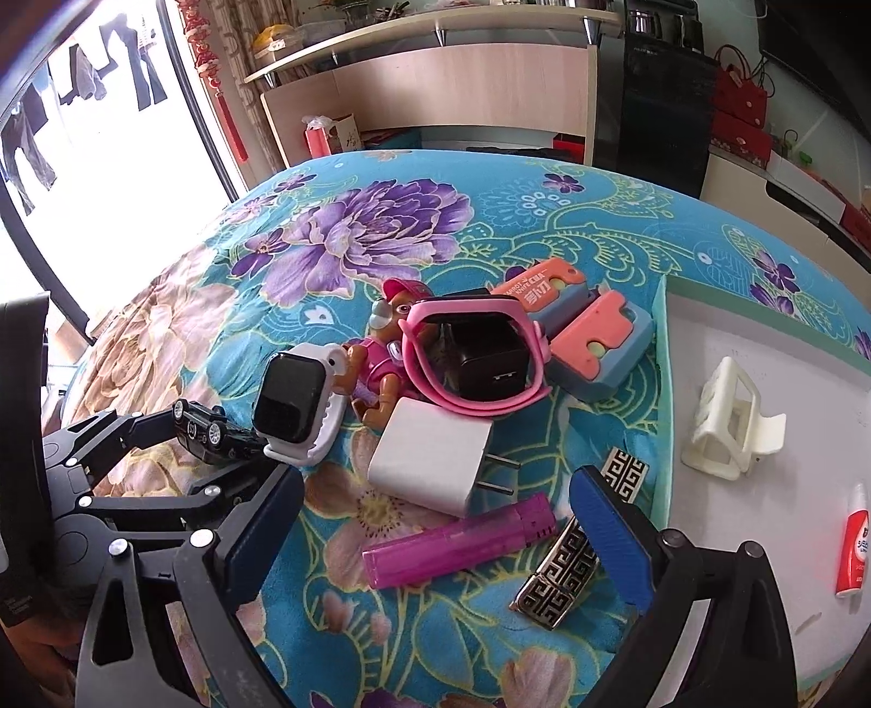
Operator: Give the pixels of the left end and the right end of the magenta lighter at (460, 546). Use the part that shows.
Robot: (366, 573) and (551, 509)
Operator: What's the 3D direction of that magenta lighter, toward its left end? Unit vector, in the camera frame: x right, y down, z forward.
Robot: [-0.94, 0.34, -0.06]
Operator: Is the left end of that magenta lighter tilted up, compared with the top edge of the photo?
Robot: No.
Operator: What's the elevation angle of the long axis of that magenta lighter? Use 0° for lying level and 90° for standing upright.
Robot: 2°.
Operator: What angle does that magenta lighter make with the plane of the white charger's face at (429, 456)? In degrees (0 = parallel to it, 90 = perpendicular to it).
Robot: 3°.
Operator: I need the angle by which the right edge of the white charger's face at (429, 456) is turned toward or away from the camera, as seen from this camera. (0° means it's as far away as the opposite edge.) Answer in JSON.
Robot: {"direction": "toward", "degrees": 8}
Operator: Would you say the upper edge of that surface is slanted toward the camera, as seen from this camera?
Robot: No.
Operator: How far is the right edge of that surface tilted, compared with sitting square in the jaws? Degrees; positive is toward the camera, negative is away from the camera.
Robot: 7
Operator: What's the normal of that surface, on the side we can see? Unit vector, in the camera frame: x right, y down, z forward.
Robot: [-0.12, -0.61, -0.79]
